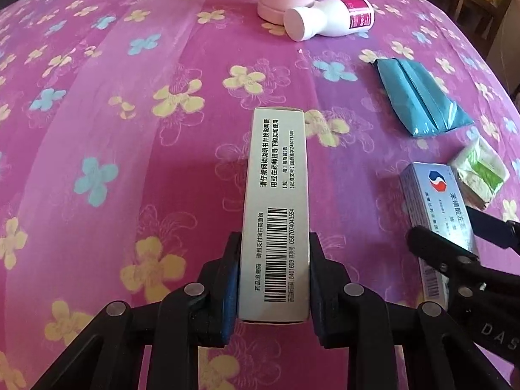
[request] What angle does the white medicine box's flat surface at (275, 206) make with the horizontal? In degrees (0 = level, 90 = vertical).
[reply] 5 deg
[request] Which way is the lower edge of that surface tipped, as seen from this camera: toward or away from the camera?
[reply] toward
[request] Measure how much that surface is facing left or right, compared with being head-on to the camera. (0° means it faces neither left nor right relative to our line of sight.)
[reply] right by 3 deg
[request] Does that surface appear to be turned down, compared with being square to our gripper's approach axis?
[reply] no
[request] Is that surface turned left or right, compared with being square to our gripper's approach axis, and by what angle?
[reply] right by 2 deg
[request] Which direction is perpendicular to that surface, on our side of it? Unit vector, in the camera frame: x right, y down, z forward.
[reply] [0.00, -0.43, -0.90]
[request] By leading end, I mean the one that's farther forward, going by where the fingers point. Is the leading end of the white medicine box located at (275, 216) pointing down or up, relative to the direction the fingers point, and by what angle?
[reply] up by 46 deg
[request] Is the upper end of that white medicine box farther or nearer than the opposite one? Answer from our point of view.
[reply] farther
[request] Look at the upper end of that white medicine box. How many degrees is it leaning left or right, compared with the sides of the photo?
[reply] right by 2 deg
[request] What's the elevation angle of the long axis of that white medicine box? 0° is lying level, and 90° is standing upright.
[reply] 0 deg
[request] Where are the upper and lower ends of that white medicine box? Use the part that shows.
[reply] (280, 107) and (270, 324)
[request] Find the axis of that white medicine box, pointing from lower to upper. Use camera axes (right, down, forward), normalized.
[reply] [0.07, -0.90, 0.43]
